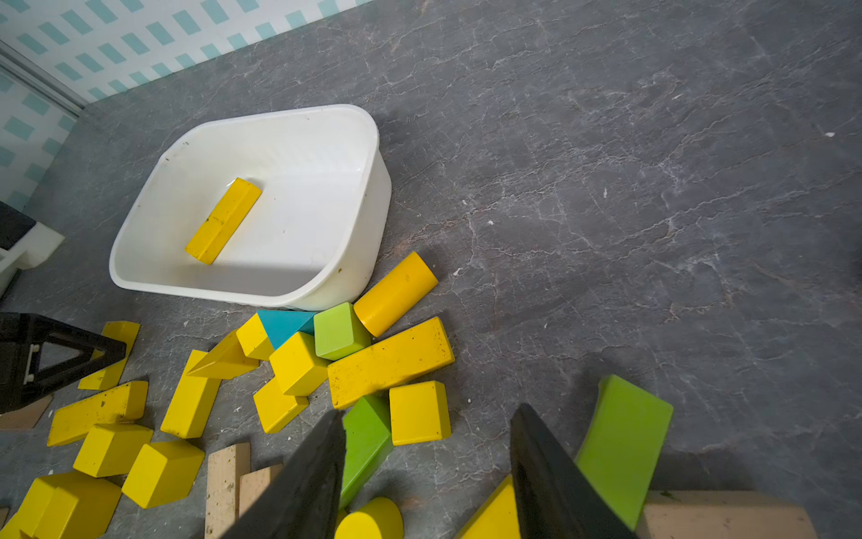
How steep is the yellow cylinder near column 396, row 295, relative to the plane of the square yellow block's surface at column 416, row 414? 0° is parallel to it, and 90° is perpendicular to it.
3 degrees.
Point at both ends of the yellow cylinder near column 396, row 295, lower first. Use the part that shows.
column 364, row 326 and column 426, row 264
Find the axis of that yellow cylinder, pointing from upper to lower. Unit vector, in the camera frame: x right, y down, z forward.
x=-0.73, y=0.68, z=-0.05
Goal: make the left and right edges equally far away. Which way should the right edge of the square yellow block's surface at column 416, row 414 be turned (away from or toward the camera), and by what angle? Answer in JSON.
{"turn": "away", "degrees": 18}
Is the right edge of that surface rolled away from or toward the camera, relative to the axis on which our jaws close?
Toward.
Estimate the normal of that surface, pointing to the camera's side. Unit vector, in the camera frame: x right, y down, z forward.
x=-0.26, y=-0.41, z=-0.87
